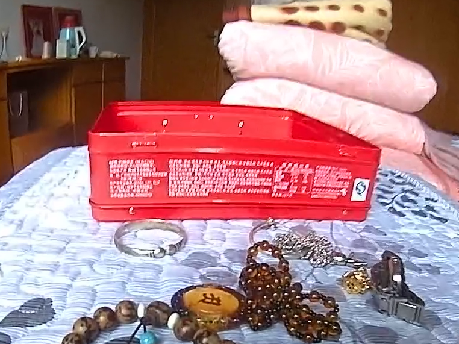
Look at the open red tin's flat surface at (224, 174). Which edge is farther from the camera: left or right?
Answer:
Right
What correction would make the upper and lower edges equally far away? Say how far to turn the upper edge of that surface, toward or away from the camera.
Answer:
Turn it away from the camera by 17 deg
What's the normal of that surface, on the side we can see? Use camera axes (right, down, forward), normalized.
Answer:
x=0.22, y=0.29, z=-0.93
